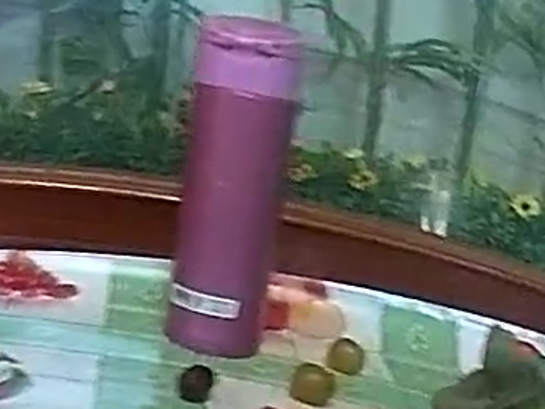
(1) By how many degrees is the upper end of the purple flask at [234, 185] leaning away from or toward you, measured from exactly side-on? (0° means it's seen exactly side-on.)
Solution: toward by 7°
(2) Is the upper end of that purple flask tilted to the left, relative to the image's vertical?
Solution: no
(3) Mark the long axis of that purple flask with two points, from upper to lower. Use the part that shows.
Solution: [258, 19] and [204, 353]
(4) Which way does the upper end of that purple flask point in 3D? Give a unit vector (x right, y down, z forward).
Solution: (0.21, -0.97, -0.14)
